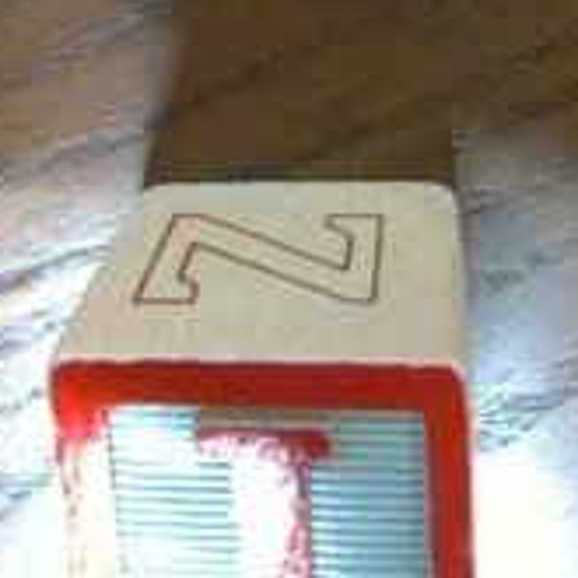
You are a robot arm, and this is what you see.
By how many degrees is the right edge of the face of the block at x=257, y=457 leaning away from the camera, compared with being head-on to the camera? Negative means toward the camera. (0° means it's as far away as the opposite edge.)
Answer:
-7
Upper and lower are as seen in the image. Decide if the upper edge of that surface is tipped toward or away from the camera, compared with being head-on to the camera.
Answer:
toward
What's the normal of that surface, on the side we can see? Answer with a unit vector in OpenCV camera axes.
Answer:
(-0.07, 0.47, -0.88)
